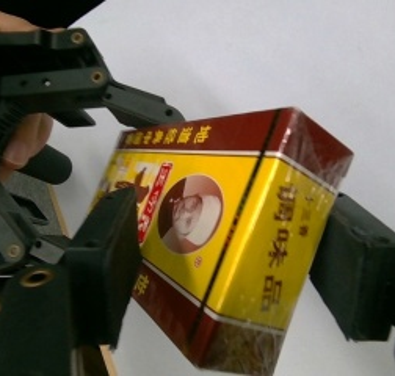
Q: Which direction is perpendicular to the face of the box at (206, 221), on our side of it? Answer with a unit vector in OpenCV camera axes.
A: (-0.74, -0.35, -0.57)
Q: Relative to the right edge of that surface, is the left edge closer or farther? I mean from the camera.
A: Farther
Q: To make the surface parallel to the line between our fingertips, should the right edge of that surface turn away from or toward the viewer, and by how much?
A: Turn it 49 degrees away from the viewer
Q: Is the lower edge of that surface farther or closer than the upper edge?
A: Closer
